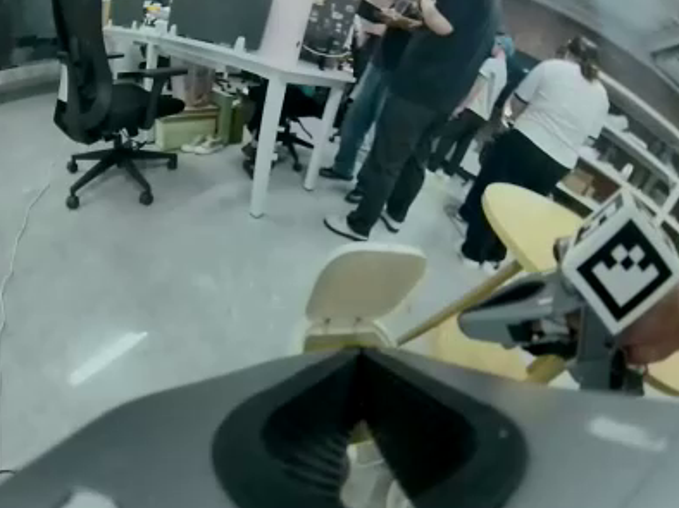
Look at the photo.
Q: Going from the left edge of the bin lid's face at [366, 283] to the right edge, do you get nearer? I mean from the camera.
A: no
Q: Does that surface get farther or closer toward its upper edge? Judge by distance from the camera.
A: closer
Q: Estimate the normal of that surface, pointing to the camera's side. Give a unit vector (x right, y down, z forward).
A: x=0.14, y=0.79, z=-0.60
